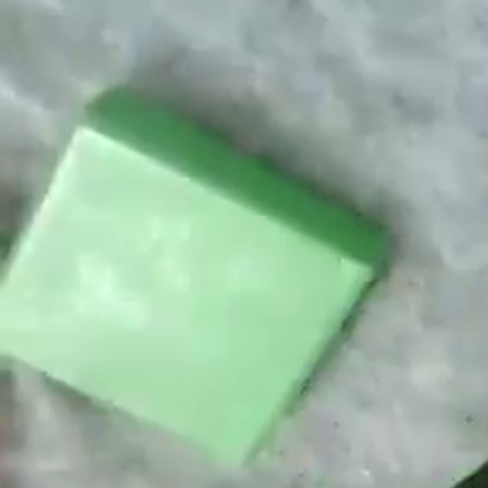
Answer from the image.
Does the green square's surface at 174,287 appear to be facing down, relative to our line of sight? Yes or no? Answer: yes
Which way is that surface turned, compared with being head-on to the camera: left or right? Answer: left
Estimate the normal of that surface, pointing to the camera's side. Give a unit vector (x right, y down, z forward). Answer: [-0.41, 0.42, -0.81]
